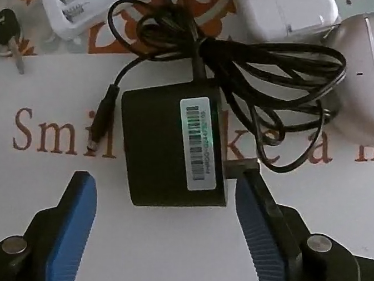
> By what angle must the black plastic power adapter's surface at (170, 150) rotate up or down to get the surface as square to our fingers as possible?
Turn it 17 degrees down.
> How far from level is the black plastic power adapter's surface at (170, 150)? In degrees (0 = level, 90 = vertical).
9 degrees.
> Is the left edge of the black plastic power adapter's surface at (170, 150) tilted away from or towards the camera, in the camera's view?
Away.
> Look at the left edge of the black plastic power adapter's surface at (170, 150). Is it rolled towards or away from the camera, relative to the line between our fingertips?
Away.
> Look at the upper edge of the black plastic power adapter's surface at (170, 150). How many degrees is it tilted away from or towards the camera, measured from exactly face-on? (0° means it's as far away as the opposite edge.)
8 degrees towards.
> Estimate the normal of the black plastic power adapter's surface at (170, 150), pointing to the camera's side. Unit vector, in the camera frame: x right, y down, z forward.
(-0.19, 0.10, -0.98)
